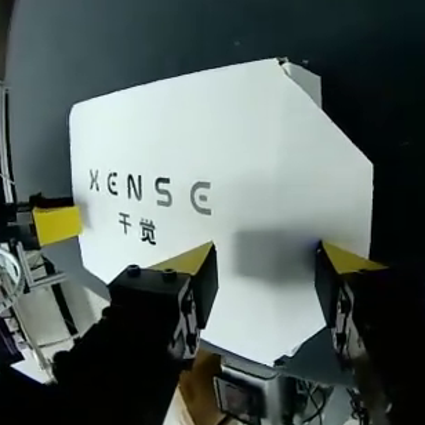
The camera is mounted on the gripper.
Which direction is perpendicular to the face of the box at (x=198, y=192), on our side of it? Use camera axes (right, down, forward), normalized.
x=-0.63, y=0.22, z=-0.74

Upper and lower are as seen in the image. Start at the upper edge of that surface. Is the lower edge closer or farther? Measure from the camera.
Farther.

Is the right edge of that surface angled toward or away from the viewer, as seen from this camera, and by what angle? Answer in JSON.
{"direction": "toward", "degrees": 43}

